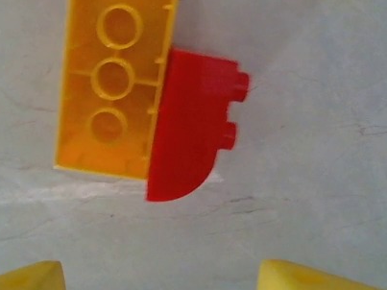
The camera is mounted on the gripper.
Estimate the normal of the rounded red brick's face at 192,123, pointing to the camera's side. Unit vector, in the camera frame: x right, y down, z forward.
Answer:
[0.10, 0.31, -0.95]
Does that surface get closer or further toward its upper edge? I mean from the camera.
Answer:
Closer.
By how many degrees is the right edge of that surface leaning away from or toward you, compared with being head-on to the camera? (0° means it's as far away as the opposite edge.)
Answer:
6° away from me.
